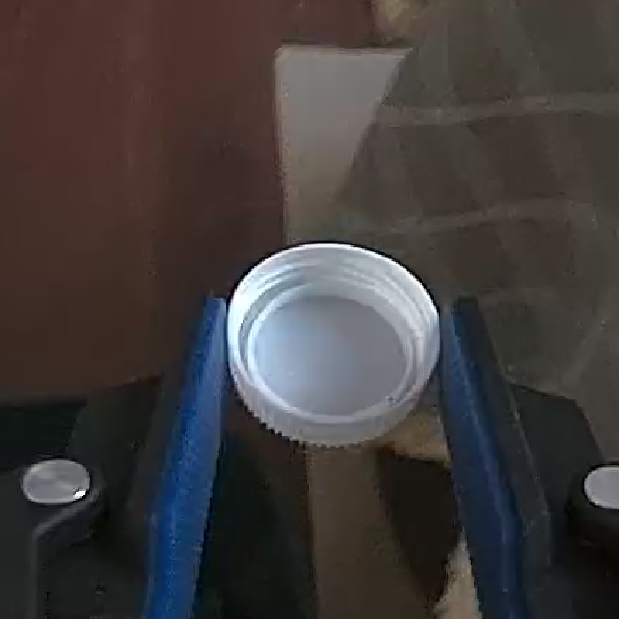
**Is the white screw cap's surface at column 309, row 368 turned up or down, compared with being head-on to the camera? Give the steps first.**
Normal (right, down, forward): x=0.05, y=-0.55, z=-0.84
Result: up

